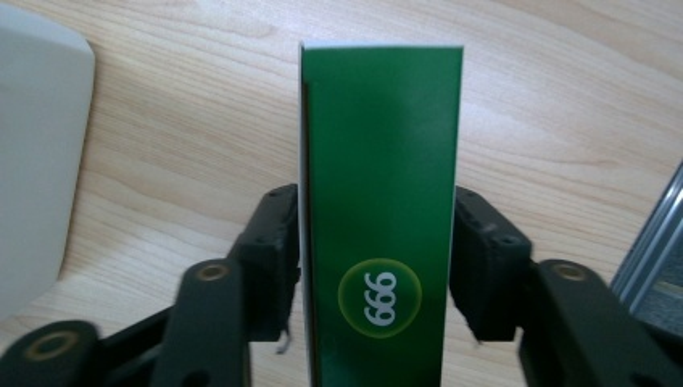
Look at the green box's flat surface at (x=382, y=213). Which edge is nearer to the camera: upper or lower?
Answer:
The upper edge
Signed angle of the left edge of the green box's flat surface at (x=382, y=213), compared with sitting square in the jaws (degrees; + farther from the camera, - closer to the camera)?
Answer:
0
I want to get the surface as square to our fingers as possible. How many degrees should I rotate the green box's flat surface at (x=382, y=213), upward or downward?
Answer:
Turn it downward by 3 deg
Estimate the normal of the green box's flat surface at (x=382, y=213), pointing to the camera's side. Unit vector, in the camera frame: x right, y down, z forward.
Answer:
[0.01, 0.26, -0.96]
